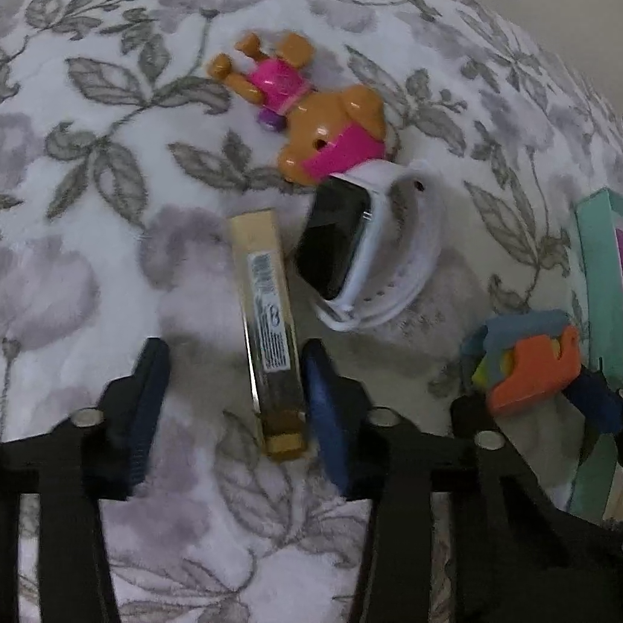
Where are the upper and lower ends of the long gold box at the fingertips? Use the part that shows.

250,211 and 287,460

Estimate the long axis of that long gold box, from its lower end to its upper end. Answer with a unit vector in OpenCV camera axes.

(-0.18, -0.97, 0.18)

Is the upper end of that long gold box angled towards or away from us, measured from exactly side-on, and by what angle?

Away by 9 degrees

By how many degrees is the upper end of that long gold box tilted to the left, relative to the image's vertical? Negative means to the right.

8

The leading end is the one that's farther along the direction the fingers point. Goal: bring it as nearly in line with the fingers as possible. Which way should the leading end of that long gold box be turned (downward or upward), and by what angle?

Turn it down by 53 degrees

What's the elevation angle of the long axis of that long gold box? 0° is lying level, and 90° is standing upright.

5 degrees

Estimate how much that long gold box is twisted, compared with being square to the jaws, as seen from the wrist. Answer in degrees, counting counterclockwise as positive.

9

